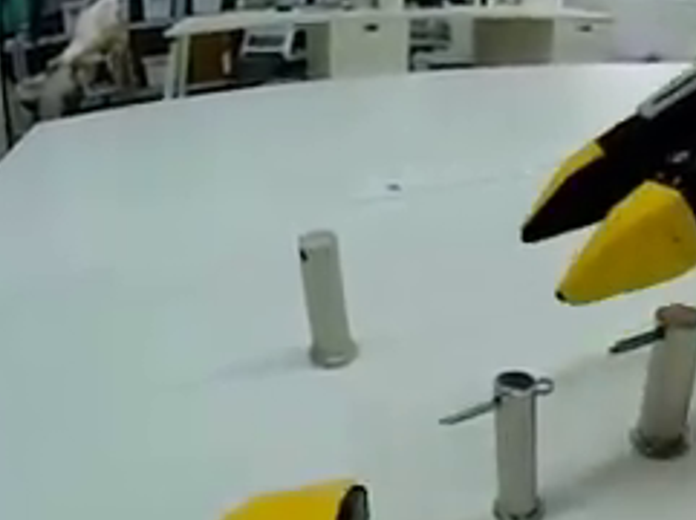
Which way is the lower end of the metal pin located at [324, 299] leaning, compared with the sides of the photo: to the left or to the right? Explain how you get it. Ends: lower [336, 366]; upper [315, 231]
Result: right
